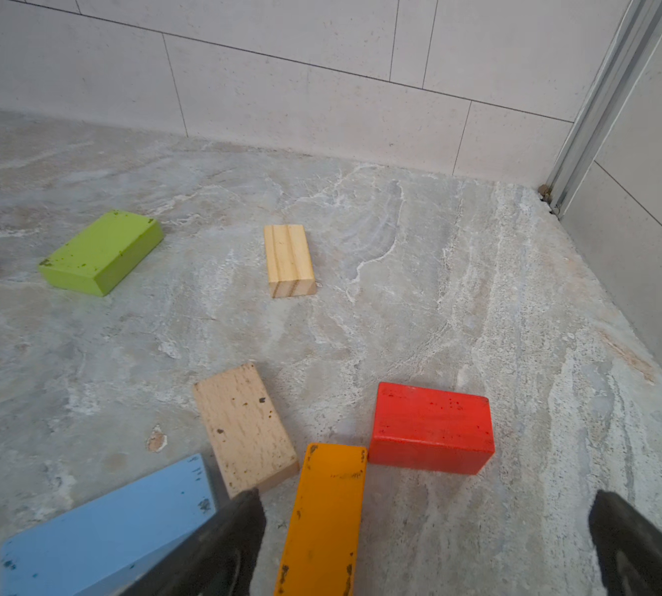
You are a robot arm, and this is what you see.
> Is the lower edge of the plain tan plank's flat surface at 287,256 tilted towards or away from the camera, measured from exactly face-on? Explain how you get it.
Normal (right, down, forward): [0.00, -0.70, -0.71]
Result: towards
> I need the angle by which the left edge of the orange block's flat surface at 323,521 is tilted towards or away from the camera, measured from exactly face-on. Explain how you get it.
Normal (right, down, forward): [-0.02, -0.72, -0.70]
Result: away by 3°
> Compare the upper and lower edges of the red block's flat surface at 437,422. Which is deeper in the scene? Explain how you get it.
Normal (right, down, forward): [0.02, -0.71, -0.71]
Result: upper
